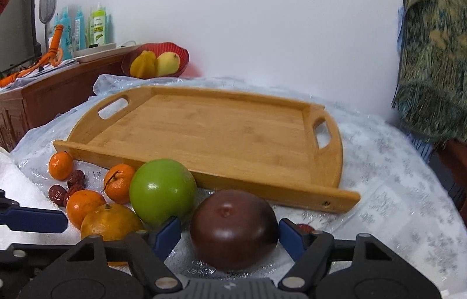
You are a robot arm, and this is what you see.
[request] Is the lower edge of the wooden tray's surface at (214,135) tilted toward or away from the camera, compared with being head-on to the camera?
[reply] toward
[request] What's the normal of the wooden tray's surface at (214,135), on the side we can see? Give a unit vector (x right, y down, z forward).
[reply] [0.05, -0.85, -0.53]
